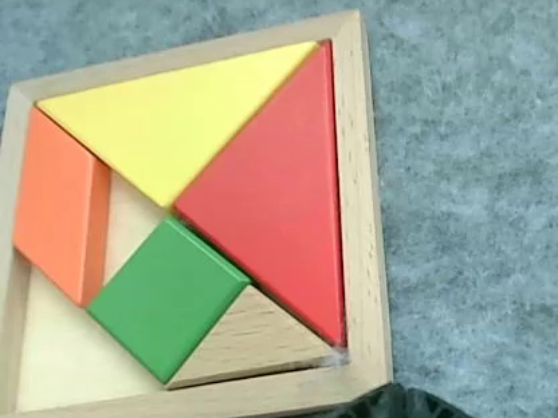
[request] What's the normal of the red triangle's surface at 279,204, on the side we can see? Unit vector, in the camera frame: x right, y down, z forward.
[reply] x=-0.39, y=-0.41, z=-0.82
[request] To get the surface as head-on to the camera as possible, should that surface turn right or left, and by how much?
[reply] Turn it right by 26 degrees.
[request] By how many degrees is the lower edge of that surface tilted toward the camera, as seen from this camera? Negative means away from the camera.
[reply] 27
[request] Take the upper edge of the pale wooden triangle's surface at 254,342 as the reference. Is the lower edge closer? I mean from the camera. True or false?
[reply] True.
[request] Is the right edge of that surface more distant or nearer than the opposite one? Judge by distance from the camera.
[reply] Nearer.
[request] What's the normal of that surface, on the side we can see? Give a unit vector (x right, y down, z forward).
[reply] x=-0.41, y=-0.39, z=-0.83
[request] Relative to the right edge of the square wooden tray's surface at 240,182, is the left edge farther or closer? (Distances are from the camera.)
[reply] Farther.
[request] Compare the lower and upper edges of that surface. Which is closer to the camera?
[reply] The lower edge.
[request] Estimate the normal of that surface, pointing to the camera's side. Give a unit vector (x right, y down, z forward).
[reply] x=-0.41, y=-0.40, z=-0.82
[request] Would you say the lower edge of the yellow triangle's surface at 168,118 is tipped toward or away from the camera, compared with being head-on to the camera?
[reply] Toward the camera.
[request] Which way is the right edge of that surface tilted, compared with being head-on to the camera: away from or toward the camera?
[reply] Toward the camera.
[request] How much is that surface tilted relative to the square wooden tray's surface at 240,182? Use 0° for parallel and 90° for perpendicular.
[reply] 2 degrees.
